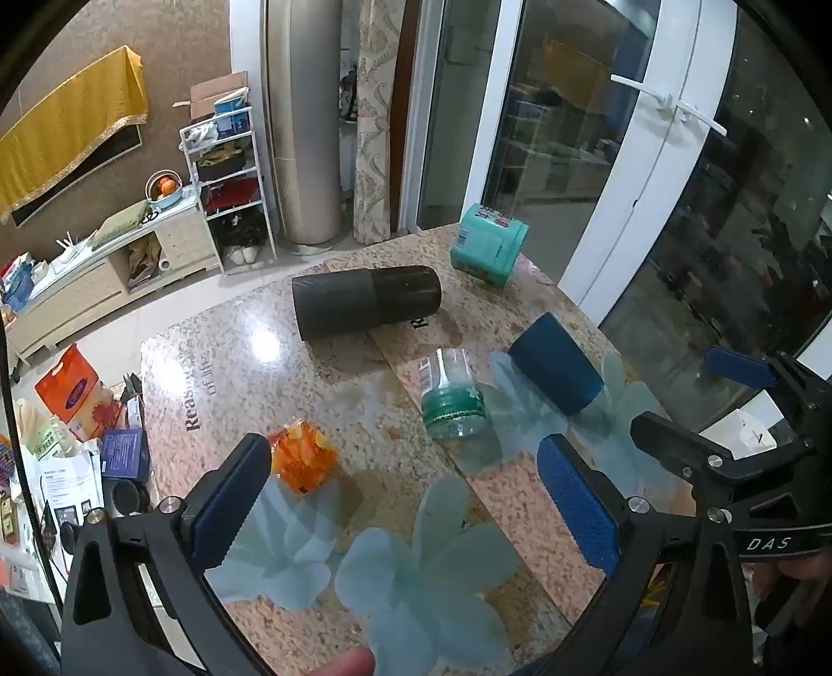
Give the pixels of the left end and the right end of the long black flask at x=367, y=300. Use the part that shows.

x=294, y=312 and x=441, y=290

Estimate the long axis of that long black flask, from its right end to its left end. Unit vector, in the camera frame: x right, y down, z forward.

x=-0.92, y=0.17, z=-0.35

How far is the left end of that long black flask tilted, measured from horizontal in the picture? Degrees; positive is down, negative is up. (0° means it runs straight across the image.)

8

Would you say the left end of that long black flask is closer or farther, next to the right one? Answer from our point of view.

closer

